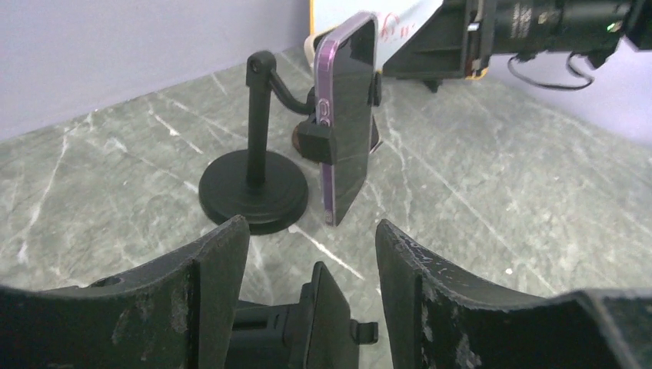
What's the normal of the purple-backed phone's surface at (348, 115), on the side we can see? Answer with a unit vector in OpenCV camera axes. x=0.89, y=0.28, z=-0.37
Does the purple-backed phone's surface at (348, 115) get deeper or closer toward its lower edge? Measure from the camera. deeper
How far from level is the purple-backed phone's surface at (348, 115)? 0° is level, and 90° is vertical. 77 degrees
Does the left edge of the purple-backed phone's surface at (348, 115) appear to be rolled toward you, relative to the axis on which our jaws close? yes
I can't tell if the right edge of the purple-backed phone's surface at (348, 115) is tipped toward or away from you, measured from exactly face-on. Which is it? away from me
